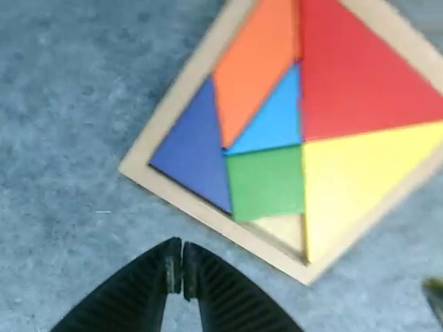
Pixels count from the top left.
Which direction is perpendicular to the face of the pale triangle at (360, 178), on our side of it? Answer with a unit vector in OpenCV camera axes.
[0.04, 0.41, -0.91]
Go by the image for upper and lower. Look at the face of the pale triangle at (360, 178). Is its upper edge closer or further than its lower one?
Closer.
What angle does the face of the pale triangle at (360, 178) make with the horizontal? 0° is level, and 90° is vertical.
2 deg.
